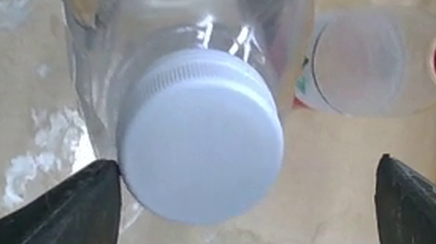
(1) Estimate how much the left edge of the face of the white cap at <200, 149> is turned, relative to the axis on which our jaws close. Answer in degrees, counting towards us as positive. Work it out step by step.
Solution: Normal (right, down, forward): x=0.05, y=0.36, z=-0.93
Line between the fingertips: x=1.00, y=0.00, z=-0.06
Result: 6
